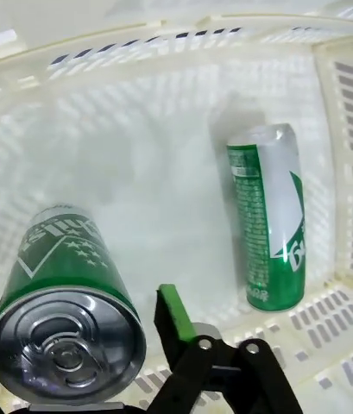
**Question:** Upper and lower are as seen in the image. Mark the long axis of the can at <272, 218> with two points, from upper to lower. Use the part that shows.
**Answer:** <255, 127> and <277, 310>

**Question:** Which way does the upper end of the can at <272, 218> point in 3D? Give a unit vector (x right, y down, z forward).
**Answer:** (-0.23, -0.93, -0.27)

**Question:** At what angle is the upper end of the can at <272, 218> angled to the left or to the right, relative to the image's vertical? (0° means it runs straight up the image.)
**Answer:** 7° left

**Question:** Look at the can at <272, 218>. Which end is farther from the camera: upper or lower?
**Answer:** lower

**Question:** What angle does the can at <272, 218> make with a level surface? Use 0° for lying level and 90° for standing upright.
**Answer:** 2°

